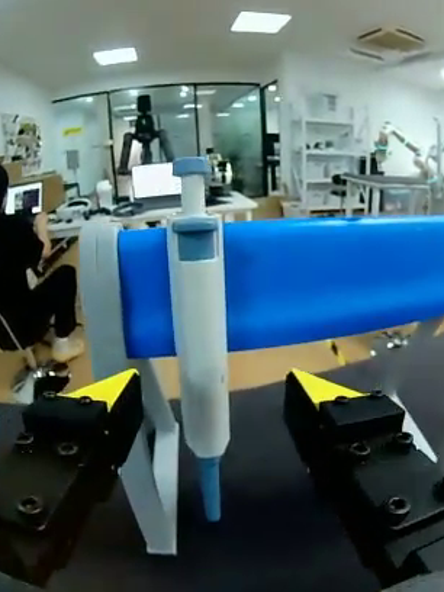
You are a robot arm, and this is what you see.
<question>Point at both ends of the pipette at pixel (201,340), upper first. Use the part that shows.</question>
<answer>(191,158) and (214,520)</answer>
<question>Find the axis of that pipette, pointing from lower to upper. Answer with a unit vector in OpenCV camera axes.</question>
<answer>(-0.04, -0.97, -0.23)</answer>
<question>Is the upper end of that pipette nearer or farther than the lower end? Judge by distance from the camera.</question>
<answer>nearer</answer>
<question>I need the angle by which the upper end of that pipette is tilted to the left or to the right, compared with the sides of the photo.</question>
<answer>left by 4 degrees</answer>
